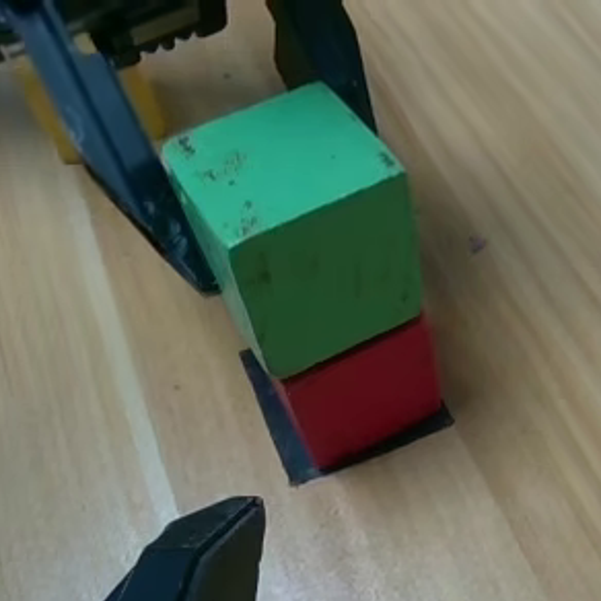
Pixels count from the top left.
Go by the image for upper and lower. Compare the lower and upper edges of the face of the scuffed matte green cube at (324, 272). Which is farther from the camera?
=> The lower edge.
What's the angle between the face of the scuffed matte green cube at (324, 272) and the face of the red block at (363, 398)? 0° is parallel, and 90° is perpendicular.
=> 0°.
